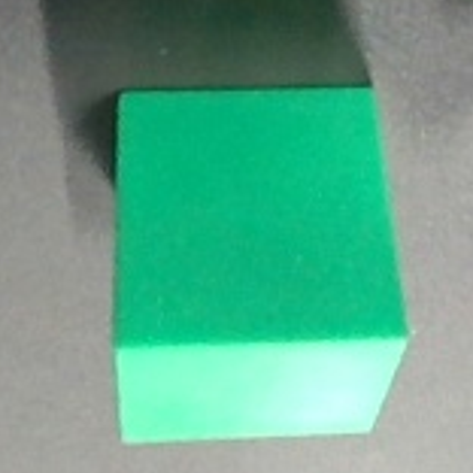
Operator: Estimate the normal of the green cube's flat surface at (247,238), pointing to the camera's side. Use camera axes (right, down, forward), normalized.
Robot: [0.05, -0.41, -0.91]
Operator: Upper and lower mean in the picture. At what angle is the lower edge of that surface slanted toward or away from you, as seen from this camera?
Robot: 24 degrees toward me
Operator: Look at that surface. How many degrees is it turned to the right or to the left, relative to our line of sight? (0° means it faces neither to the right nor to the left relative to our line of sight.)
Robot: 3 degrees to the right
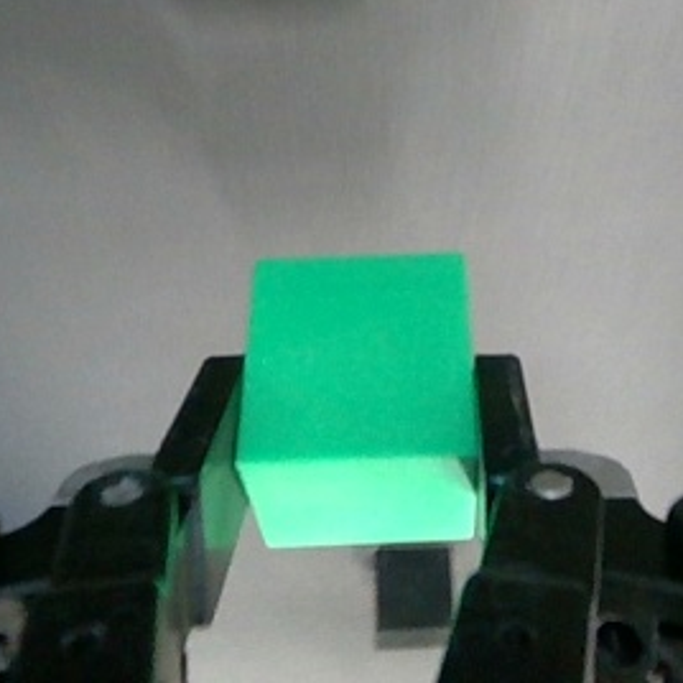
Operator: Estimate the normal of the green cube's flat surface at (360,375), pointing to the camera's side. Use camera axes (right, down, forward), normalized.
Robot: [-0.09, -0.52, -0.85]
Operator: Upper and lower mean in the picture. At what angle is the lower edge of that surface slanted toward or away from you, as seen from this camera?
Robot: 30 degrees toward me
